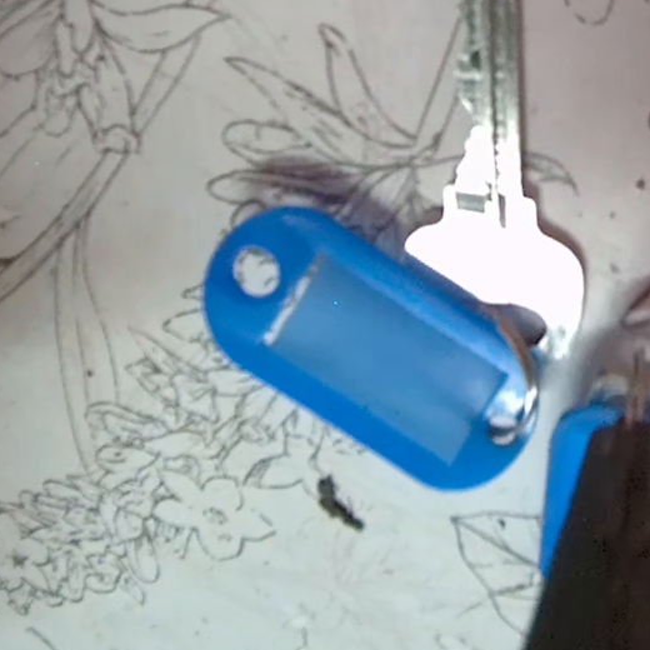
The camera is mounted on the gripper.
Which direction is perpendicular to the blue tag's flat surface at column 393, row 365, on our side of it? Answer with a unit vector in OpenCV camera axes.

x=-0.21, y=0.39, z=-0.89

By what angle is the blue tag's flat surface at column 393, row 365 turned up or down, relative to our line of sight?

26 degrees down.

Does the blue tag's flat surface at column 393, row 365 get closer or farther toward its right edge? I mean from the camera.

Closer.

